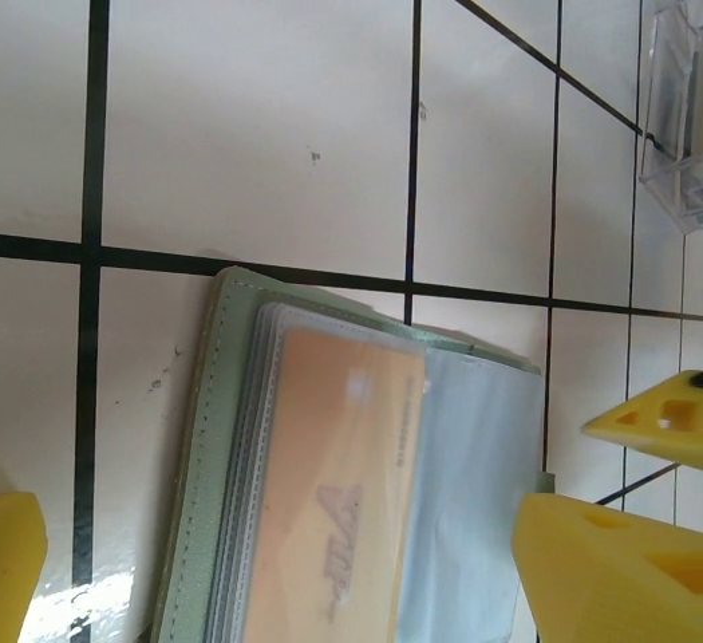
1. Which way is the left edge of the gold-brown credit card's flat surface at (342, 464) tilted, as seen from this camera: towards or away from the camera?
towards
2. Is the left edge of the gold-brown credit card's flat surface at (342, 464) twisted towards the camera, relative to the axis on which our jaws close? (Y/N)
Y
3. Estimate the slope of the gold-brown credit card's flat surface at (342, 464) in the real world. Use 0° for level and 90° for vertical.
3 degrees
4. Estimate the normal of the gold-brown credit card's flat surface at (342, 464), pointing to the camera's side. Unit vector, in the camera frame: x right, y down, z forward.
x=0.70, y=0.01, z=-0.72
